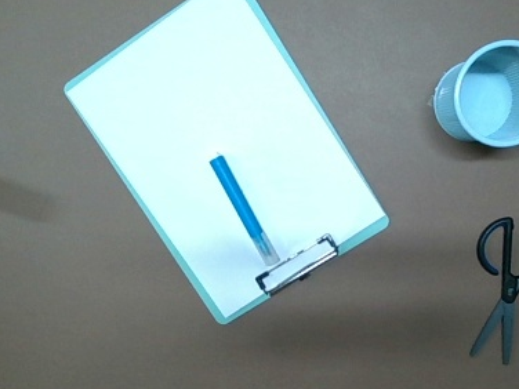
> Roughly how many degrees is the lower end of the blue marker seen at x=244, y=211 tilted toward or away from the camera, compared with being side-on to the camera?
away by 7°
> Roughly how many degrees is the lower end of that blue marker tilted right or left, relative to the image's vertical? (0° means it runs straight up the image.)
right by 29°
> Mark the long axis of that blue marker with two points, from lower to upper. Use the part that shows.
x=273, y=264 and x=215, y=157
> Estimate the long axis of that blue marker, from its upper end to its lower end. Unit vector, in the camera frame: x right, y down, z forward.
x=0.47, y=0.88, z=0.10
